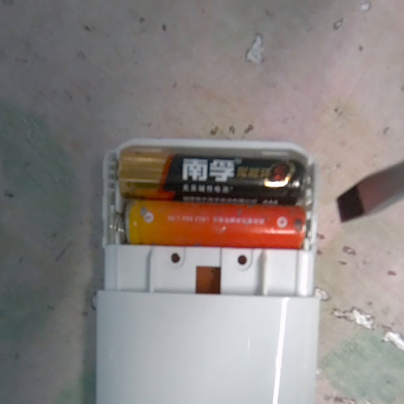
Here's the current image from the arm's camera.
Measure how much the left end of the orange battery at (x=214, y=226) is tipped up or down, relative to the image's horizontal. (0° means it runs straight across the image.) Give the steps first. Ends: left (x=124, y=224); right (x=306, y=227)
Result: Up by 1 degree.
